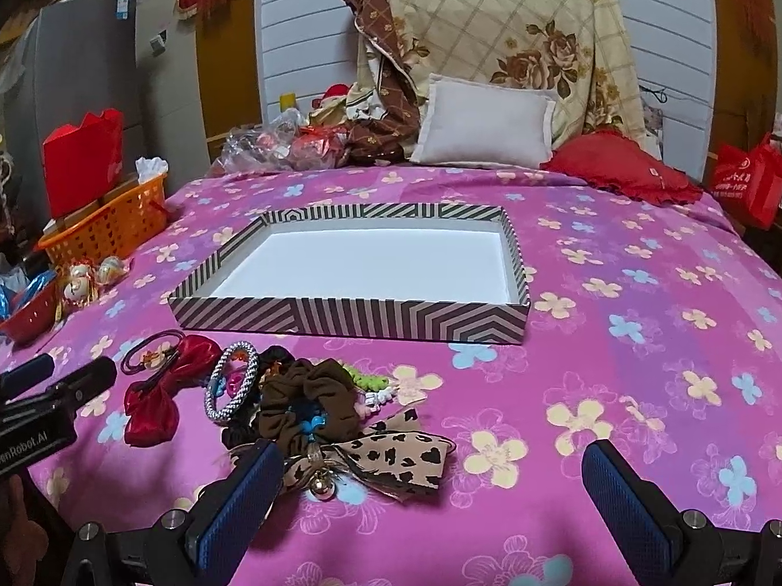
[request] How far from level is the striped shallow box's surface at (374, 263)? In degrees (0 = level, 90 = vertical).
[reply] 1 degree
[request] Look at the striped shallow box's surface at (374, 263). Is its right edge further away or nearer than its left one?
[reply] nearer
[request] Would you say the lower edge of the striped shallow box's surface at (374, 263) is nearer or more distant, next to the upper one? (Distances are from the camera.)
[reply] nearer
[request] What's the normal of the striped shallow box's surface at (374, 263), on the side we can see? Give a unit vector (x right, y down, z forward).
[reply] [-0.08, -0.84, -0.54]
